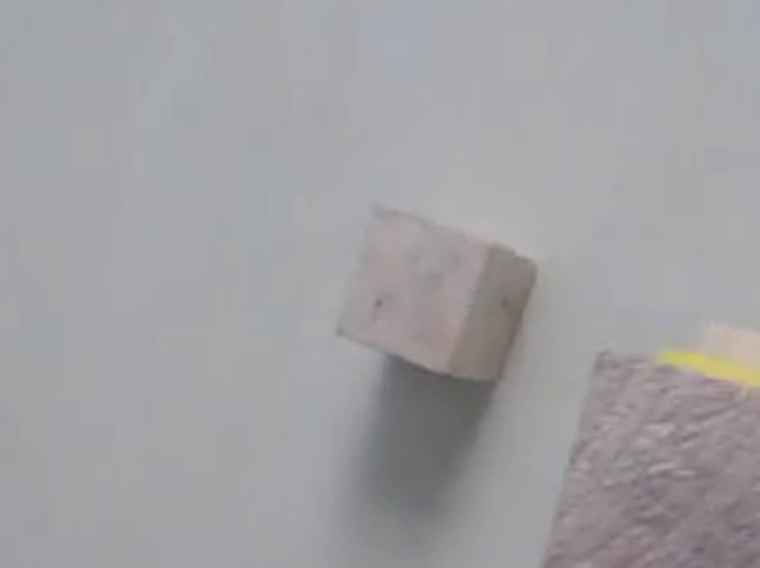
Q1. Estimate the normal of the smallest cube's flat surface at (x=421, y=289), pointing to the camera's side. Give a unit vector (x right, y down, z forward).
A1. (-0.42, -0.13, -0.90)

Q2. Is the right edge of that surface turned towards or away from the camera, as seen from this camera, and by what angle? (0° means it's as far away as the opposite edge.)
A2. 23° towards the camera.

